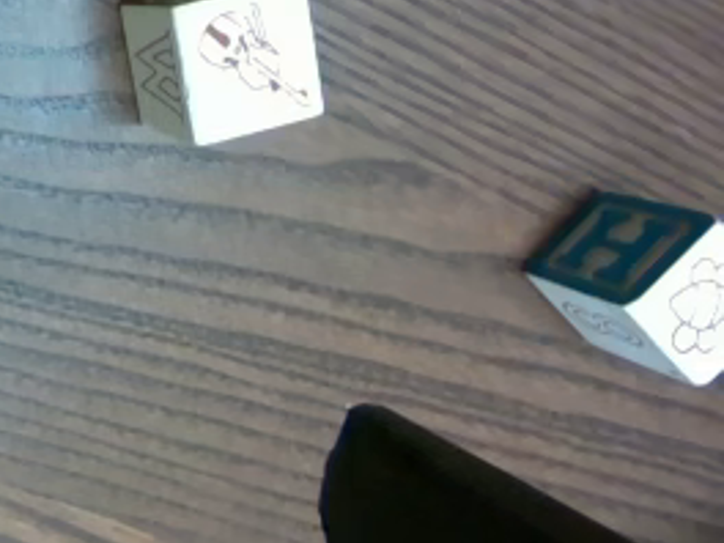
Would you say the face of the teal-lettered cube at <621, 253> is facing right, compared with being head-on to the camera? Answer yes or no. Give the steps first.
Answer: Normal (right, down, forward): (-0.45, -0.63, -0.63)
Result: No
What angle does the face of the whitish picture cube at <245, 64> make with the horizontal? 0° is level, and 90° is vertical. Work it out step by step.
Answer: Normal (right, down, forward): (0.55, 0.26, -0.79)
Up: (0.57, 0.27, -0.78)
Result: 1°
